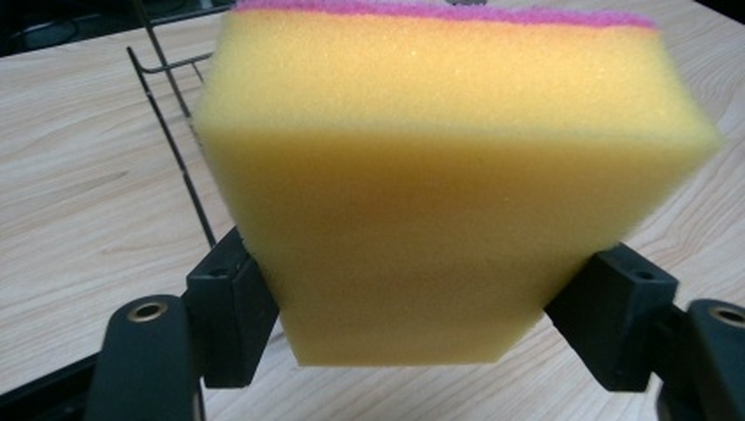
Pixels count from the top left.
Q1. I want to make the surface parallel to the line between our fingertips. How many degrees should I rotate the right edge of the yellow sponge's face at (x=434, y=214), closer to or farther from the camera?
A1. turn it closer to the camera by 1°

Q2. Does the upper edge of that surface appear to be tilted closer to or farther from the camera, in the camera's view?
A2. closer

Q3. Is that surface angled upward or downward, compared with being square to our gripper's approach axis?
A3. down

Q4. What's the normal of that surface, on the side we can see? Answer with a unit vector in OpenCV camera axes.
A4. (0.01, 0.80, -0.59)

